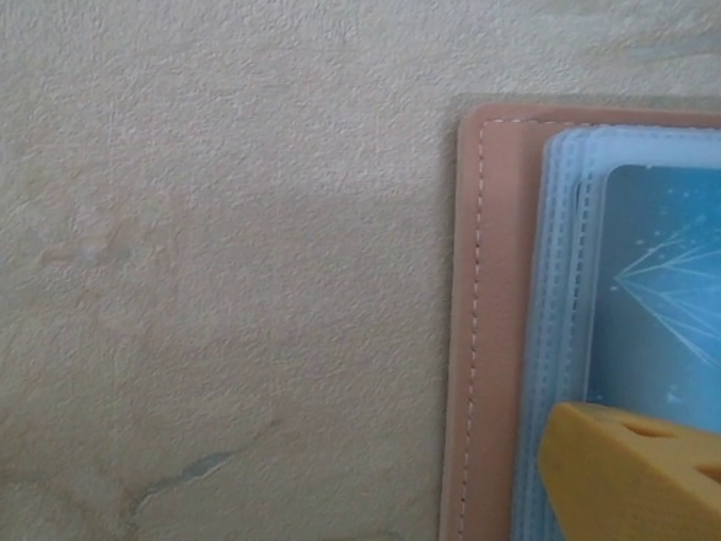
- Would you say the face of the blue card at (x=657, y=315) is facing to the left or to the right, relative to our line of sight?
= Right.
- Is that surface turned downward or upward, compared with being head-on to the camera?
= Down.
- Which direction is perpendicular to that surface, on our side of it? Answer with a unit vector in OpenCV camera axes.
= [0.14, 0.12, -0.98]
